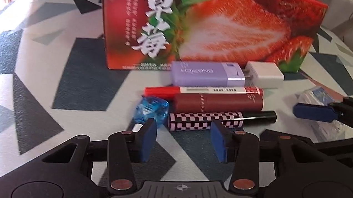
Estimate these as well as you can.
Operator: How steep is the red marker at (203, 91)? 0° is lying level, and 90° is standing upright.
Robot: 2 degrees
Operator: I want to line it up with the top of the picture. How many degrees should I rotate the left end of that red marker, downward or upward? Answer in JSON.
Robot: {"turn": "up", "degrees": 1}
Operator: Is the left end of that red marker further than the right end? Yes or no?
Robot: no
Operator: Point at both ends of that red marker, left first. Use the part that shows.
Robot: (143, 91) and (262, 89)
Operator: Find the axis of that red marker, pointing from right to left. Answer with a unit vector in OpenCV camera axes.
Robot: [-0.99, 0.02, -0.16]
